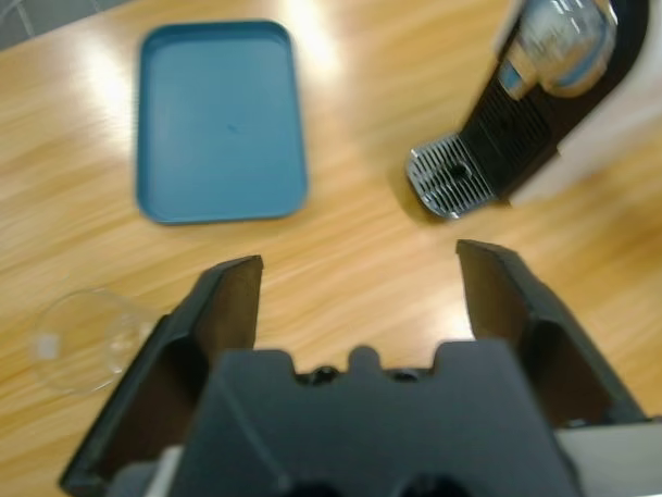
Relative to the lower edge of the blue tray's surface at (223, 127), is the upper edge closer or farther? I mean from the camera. farther
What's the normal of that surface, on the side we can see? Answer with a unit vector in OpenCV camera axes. (0.00, -0.29, -0.96)
